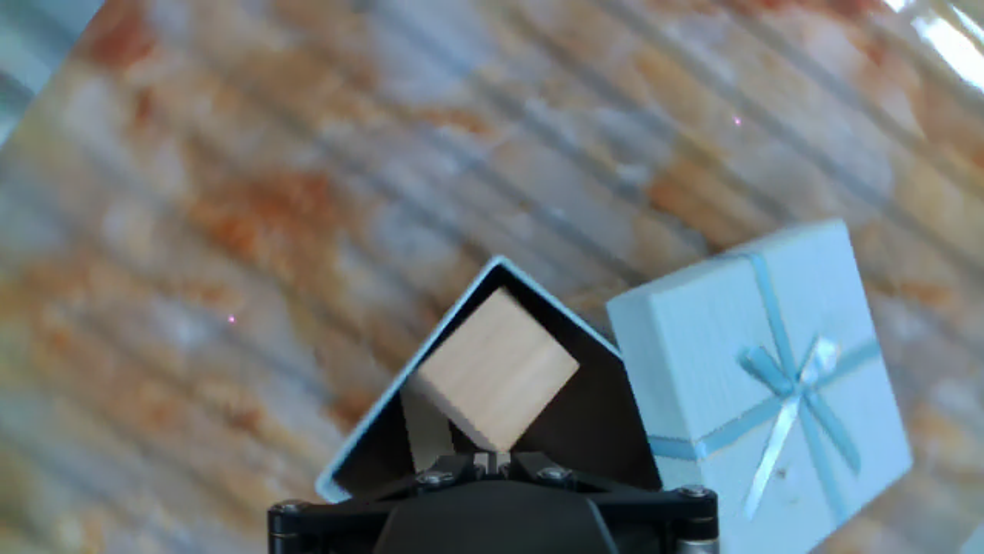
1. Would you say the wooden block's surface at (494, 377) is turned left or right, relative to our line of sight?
right
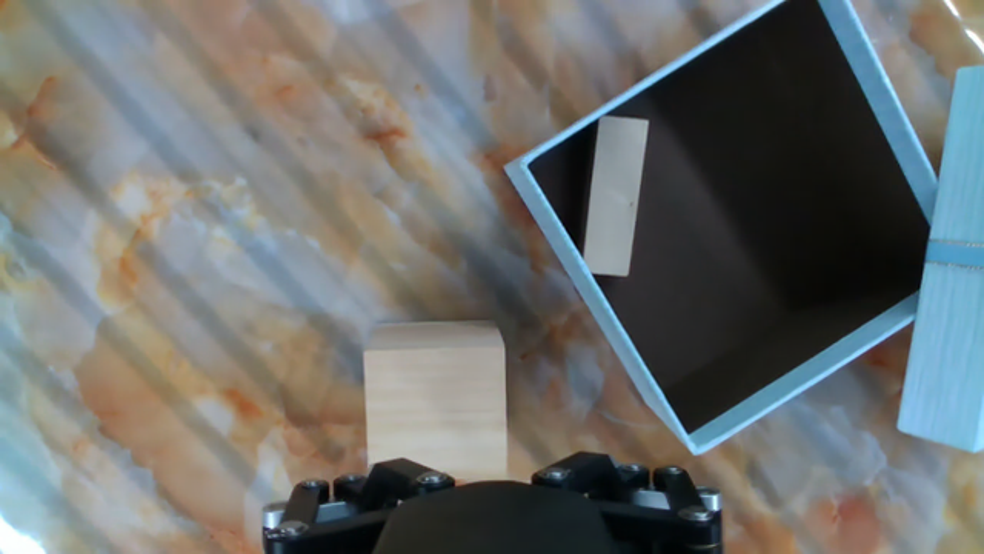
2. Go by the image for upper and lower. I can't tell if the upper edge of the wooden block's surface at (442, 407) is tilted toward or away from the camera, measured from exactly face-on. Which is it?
toward
